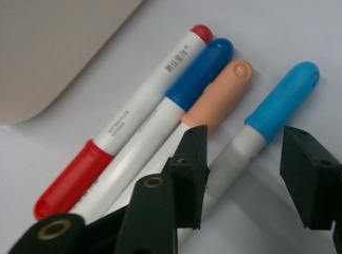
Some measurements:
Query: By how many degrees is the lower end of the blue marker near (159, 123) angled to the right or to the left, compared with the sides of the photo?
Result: 39° to the left
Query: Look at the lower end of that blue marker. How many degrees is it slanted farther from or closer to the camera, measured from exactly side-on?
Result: 1° farther from the camera
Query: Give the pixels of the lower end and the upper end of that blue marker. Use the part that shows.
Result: (82, 219) and (227, 40)
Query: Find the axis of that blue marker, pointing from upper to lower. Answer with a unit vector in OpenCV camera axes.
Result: x=-0.62, y=0.79, z=-0.01
